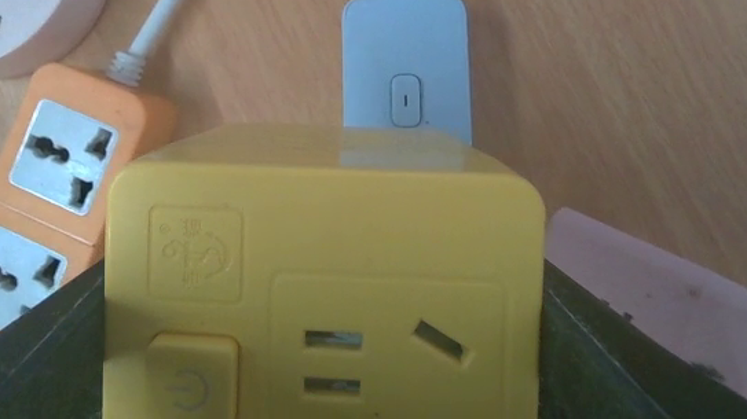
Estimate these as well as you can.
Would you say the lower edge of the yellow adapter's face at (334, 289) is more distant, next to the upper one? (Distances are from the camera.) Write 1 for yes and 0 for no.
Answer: 1
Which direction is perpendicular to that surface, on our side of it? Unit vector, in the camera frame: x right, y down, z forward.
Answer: x=0.07, y=0.22, z=-0.97
